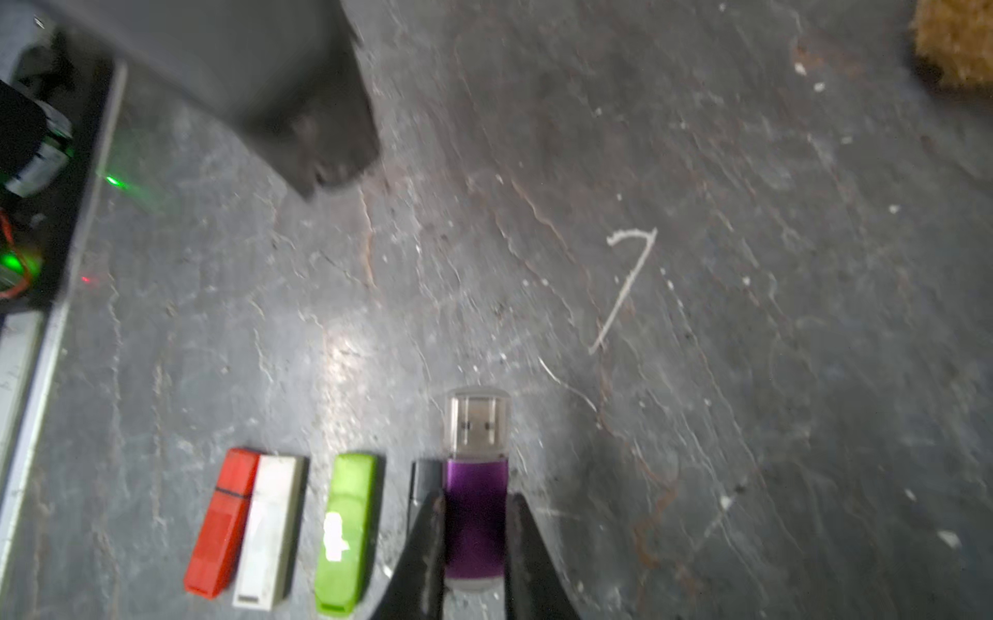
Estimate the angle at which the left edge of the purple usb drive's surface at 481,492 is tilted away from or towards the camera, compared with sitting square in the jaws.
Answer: Towards by 6 deg.
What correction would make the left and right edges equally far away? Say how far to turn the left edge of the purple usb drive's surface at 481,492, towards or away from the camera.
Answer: Turn it away from the camera by 7 deg.
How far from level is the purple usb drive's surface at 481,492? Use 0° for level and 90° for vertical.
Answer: 13 deg.
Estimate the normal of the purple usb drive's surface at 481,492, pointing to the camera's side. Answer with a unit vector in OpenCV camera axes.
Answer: [0.15, -0.19, -0.97]
